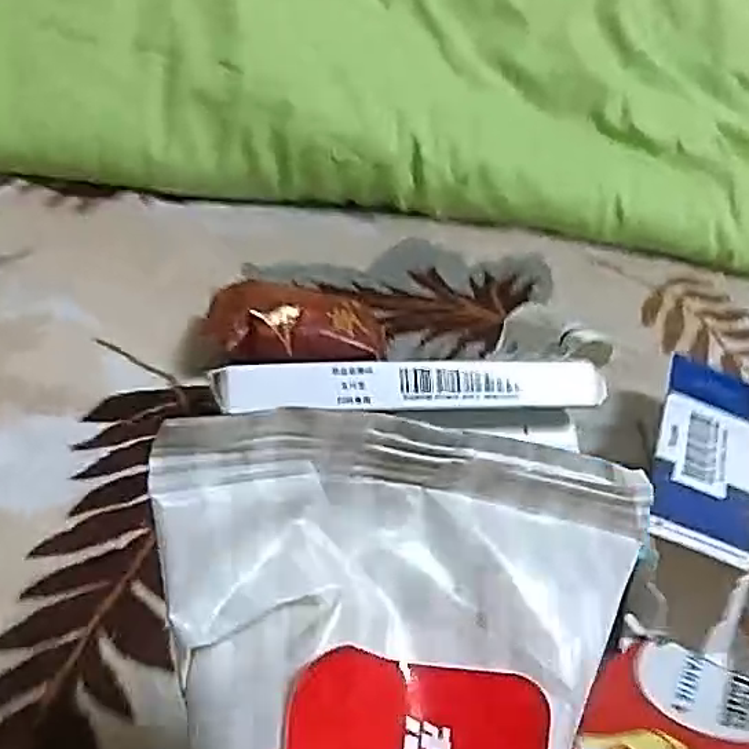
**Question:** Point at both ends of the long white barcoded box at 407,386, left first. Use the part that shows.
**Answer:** 210,391 and 605,388

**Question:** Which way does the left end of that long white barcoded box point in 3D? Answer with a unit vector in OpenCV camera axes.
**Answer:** x=-0.97, y=0.01, z=-0.23

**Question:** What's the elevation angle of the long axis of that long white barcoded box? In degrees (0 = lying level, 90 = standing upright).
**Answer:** 4°

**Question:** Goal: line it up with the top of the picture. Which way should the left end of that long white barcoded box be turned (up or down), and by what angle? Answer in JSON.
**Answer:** {"turn": "none", "degrees": 0}

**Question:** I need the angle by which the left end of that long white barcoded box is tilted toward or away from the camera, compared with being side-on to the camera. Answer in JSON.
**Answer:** {"direction": "toward", "degrees": 16}

